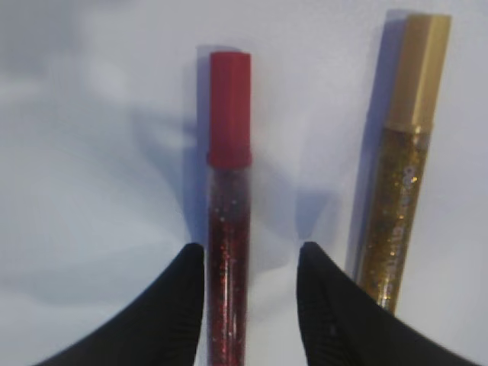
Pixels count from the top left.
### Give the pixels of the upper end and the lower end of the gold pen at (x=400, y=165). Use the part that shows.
(x=430, y=15) and (x=374, y=306)

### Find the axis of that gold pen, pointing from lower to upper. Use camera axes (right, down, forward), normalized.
(0.05, -0.94, -0.35)

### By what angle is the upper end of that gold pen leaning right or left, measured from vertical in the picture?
Right by 11°

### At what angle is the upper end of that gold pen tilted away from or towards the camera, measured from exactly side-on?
Towards the camera by 17°

